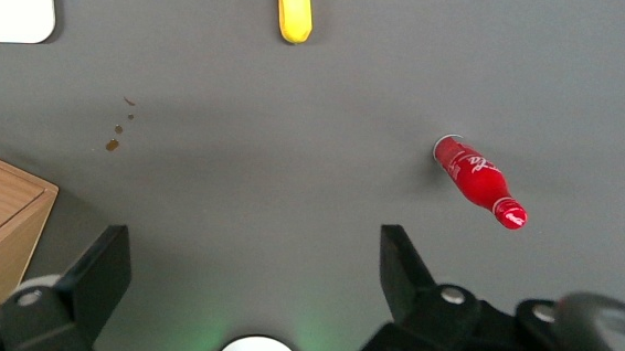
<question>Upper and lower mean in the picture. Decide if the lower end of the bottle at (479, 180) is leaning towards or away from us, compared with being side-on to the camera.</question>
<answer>towards</answer>
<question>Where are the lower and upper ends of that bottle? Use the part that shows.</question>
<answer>(522, 226) and (440, 139)</answer>
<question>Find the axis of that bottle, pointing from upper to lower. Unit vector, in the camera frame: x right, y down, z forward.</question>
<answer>(0.10, 0.48, -0.87)</answer>
